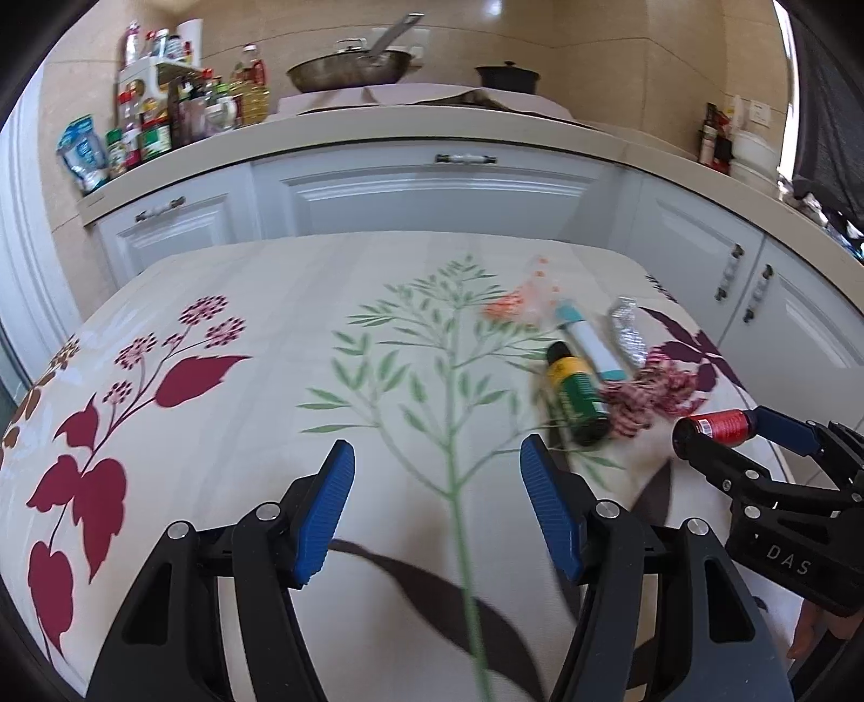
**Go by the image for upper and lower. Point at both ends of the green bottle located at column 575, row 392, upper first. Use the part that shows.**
column 552, row 343 and column 596, row 442

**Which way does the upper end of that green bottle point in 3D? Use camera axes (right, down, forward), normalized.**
x=-0.02, y=-0.62, z=0.79

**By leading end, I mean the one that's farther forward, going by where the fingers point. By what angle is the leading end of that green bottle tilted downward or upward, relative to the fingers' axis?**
Up by 25°.

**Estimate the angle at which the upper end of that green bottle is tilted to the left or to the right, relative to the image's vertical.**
Left by 24°.

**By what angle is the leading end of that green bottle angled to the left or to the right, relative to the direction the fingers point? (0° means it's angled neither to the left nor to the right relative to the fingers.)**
Left by 2°.

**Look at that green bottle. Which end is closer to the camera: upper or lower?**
Lower.

